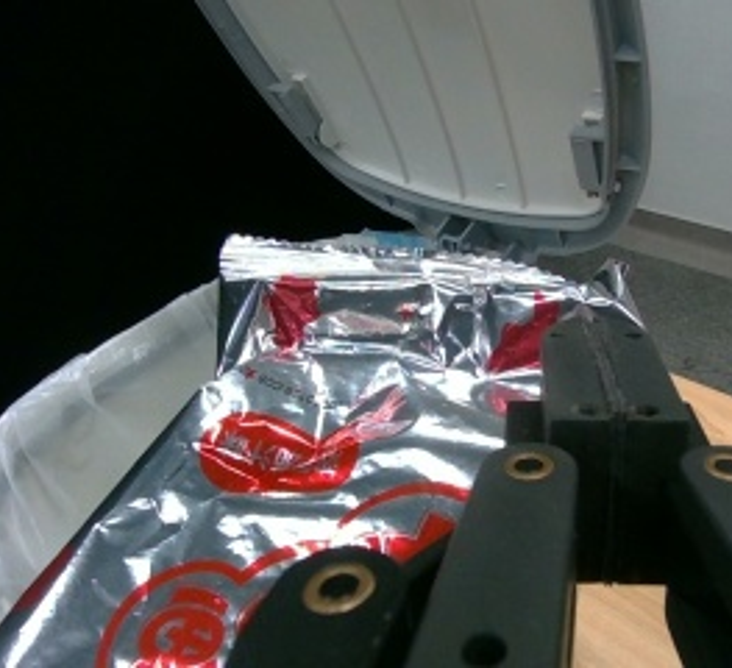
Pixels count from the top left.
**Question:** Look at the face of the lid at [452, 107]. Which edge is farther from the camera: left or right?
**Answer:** Left

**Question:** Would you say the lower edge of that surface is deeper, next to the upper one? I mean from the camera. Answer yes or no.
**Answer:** Yes

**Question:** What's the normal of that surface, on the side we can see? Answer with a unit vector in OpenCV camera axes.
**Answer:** (-0.59, 0.73, -0.33)

